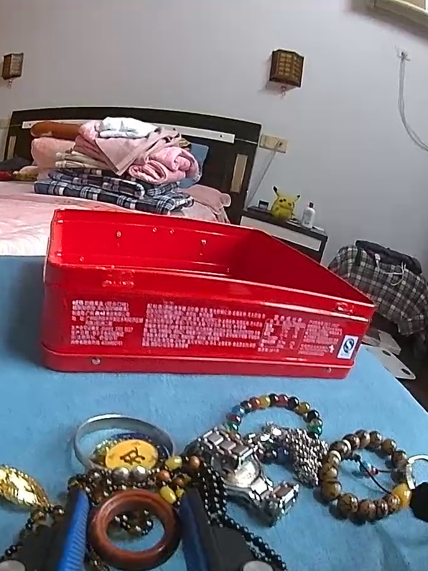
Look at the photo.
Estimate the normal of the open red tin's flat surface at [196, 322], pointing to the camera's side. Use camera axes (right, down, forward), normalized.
[0.33, 0.35, -0.88]
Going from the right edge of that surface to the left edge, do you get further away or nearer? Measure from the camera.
Nearer.
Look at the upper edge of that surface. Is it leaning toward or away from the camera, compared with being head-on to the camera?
Toward.
